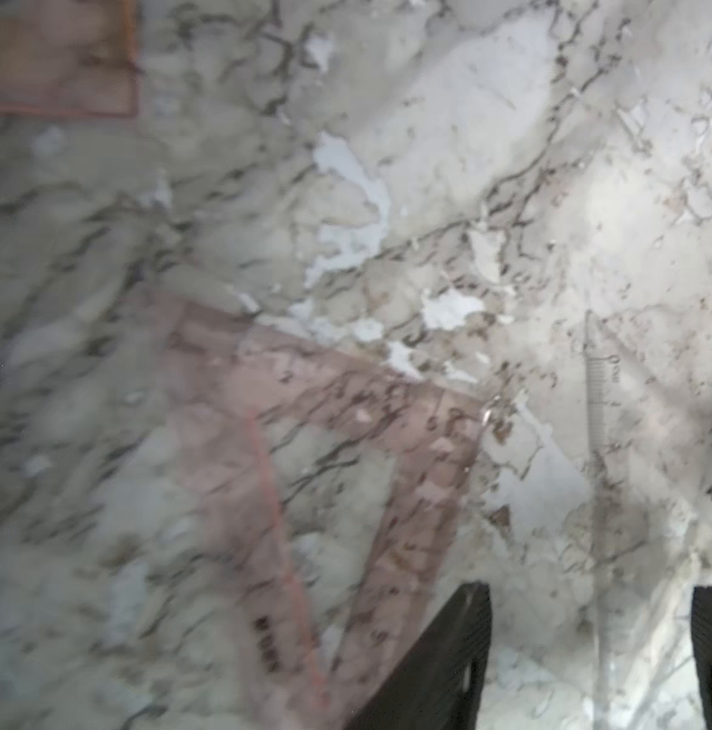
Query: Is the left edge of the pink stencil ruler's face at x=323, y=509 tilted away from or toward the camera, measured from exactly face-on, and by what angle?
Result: Away from the camera by 19°.
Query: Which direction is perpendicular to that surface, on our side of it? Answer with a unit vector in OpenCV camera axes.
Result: [-0.27, 0.06, -0.96]
